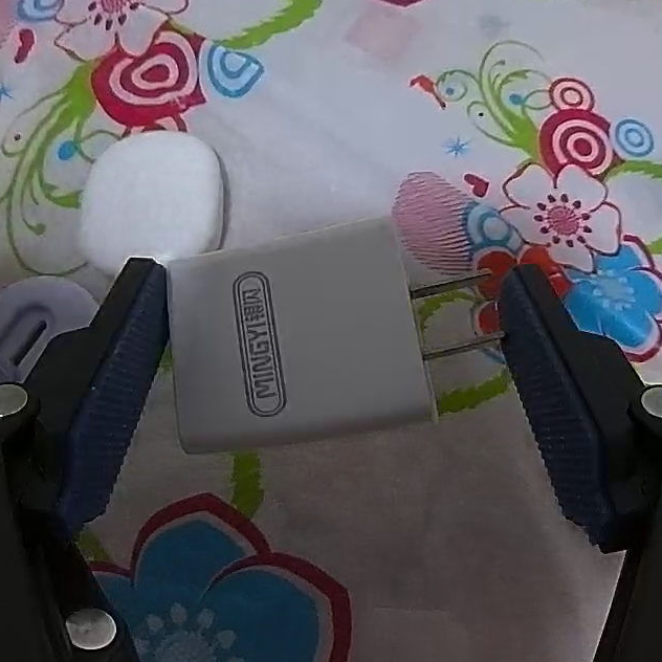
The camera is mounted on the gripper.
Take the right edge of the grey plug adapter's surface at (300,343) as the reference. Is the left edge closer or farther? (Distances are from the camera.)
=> farther
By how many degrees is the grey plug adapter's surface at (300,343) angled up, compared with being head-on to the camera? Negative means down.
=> 13
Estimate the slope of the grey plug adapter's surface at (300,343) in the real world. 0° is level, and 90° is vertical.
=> 8°
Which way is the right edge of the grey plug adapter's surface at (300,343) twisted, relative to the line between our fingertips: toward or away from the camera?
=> toward the camera
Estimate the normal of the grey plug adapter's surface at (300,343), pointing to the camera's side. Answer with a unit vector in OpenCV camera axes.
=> x=-0.17, y=-0.24, z=-0.96
